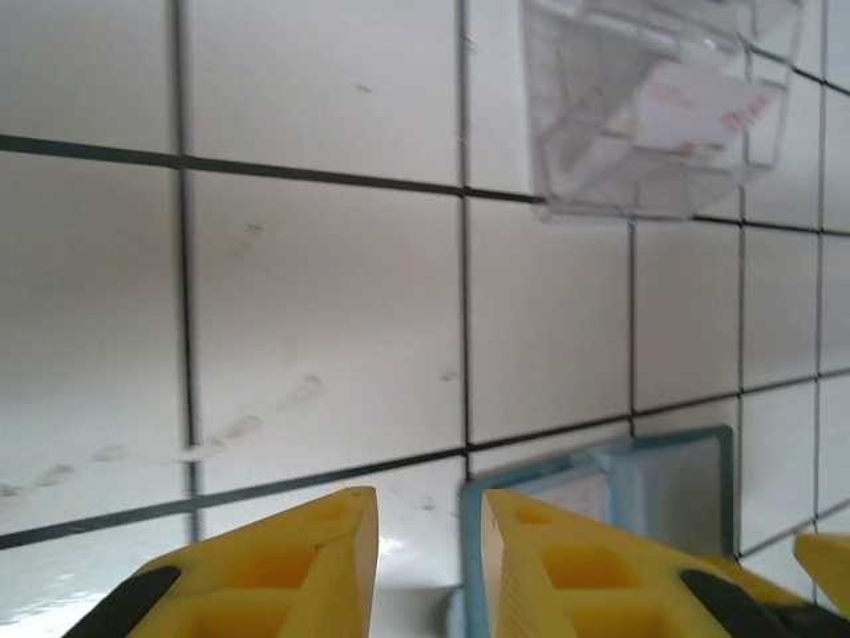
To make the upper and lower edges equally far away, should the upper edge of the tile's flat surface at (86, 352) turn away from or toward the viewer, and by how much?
Turn it 5 deg away from the viewer
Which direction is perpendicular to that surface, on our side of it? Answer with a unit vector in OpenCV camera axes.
(0.52, 0.03, -0.85)
